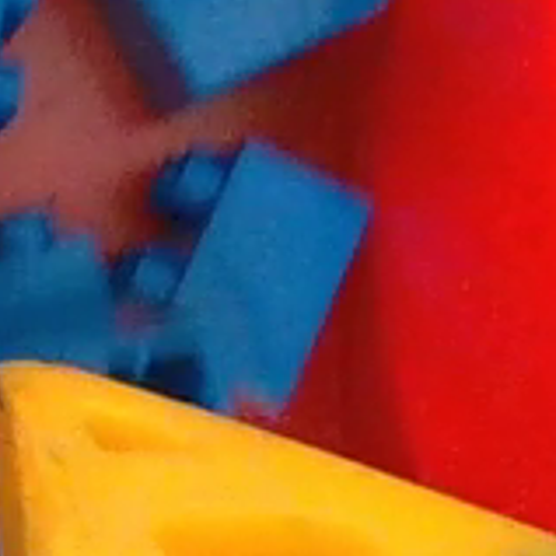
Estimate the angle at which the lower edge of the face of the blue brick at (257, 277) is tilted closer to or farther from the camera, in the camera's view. 1° closer
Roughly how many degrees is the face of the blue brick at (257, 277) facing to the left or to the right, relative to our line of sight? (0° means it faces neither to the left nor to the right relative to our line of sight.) 17° right
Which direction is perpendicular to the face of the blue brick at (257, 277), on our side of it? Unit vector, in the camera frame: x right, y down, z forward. [0.30, -0.01, -0.95]
